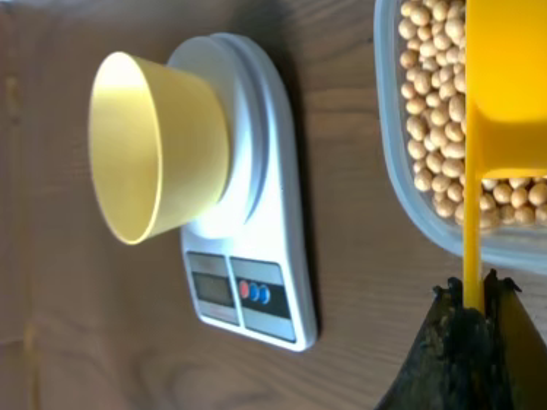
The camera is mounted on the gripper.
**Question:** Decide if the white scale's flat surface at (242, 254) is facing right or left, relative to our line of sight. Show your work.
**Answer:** Normal (right, down, forward): [-0.83, 0.22, -0.51]
Result: left

